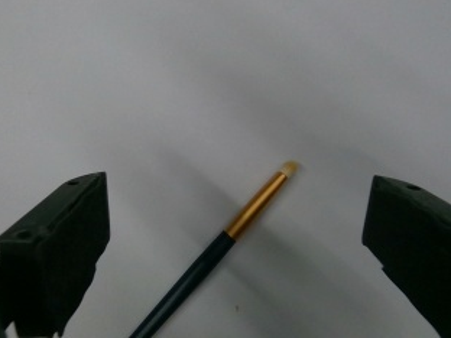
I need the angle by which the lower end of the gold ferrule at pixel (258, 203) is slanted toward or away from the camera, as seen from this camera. 2 degrees toward the camera
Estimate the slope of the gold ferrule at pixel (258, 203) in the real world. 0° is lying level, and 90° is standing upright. 4 degrees
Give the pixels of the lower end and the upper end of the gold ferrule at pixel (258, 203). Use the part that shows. (230, 235) and (285, 171)
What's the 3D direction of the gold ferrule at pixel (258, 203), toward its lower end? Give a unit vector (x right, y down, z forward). [-0.65, 0.76, -0.06]
